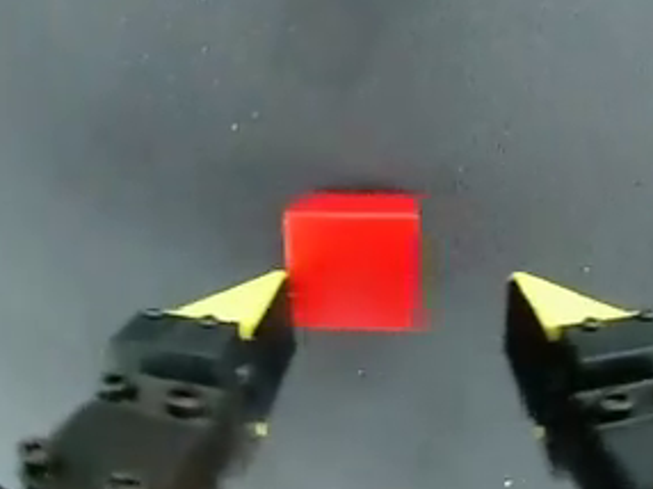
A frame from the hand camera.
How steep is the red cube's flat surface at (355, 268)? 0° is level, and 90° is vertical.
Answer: 2°
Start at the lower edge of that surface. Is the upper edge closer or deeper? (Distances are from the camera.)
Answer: closer
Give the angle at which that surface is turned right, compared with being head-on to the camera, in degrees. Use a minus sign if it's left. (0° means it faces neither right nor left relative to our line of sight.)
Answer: -6
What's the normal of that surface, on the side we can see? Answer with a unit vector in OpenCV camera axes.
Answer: [-0.16, 0.24, -0.96]
